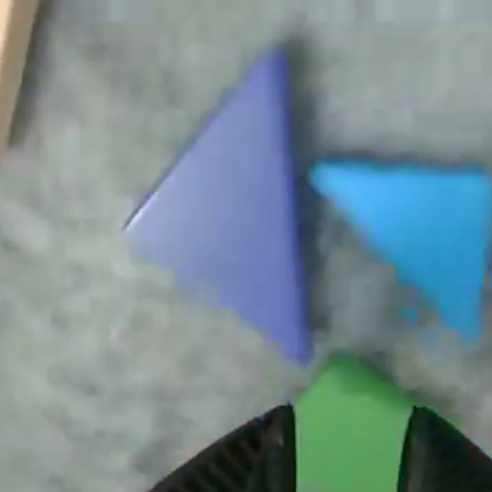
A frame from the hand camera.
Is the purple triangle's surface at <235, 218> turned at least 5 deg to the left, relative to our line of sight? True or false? True
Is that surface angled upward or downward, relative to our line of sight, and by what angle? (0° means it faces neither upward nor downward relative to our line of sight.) Downward by 19 deg
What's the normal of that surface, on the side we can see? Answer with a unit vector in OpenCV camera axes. x=-0.21, y=0.35, z=-0.91
